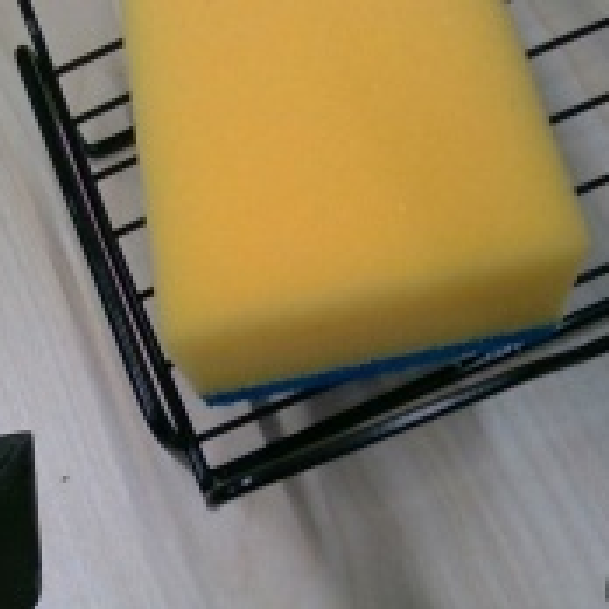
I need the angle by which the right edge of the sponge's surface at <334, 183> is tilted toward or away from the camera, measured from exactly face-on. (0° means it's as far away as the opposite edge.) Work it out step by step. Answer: Normal (right, down, forward): x=-0.10, y=-0.44, z=-0.89
Result: Toward the camera by 5 degrees
